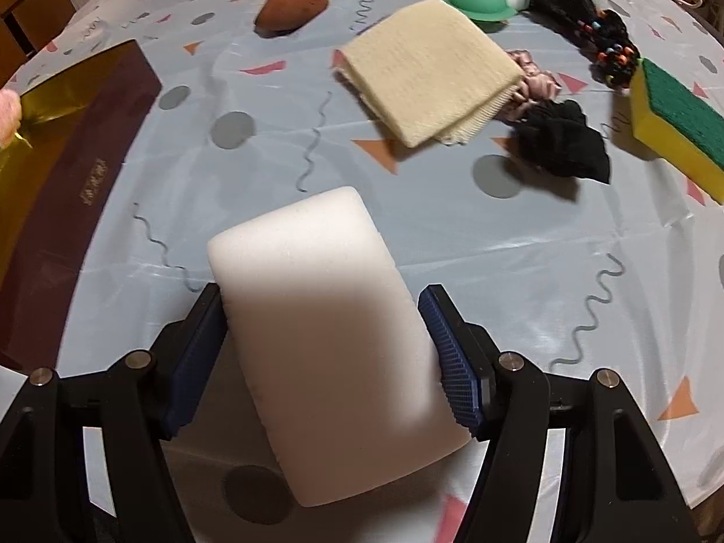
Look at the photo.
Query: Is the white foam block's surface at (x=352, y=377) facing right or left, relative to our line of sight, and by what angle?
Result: Right by 3°
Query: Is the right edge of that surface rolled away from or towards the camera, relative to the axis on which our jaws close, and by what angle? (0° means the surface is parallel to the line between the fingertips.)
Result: Towards by 2°
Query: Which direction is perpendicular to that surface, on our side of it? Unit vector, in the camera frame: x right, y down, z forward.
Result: x=0.07, y=-0.39, z=-0.92
